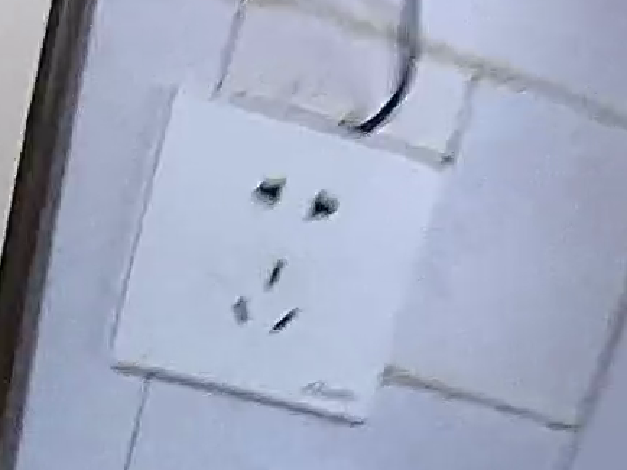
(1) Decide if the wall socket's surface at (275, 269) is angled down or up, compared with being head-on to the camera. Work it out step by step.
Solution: Normal (right, down, forward): [0.21, 0.18, -0.96]
Result: Down.
